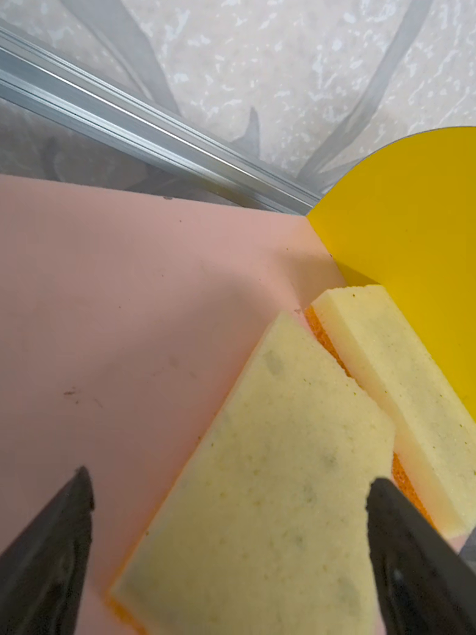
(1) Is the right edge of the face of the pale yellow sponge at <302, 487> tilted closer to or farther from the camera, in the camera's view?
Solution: Farther
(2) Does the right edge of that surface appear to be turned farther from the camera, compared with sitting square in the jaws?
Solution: Yes
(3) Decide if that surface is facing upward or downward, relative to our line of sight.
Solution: Up
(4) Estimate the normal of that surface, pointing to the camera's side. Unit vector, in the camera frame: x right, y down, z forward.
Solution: x=0.56, y=-0.55, z=-0.63
